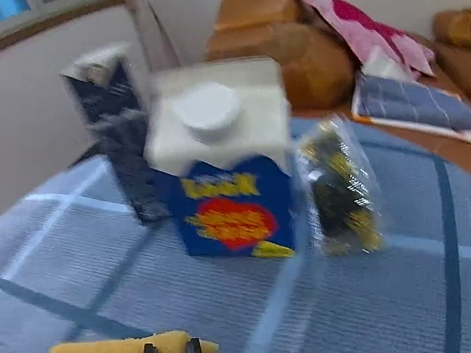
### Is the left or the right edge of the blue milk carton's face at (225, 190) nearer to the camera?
Right.

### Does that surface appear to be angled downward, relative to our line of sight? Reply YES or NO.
YES

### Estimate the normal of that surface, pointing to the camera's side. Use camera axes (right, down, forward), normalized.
(-0.10, 0.55, -0.83)

